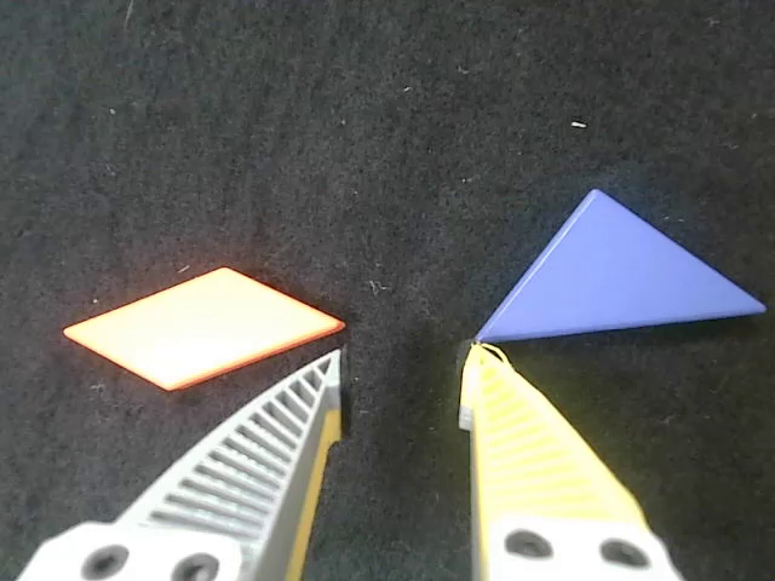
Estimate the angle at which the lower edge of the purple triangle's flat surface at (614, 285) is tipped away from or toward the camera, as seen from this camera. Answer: Toward by 6 degrees.
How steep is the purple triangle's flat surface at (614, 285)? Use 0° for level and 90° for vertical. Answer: 2 degrees.
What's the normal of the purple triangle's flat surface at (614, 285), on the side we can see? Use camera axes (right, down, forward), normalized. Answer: x=-0.12, y=-0.08, z=-0.99
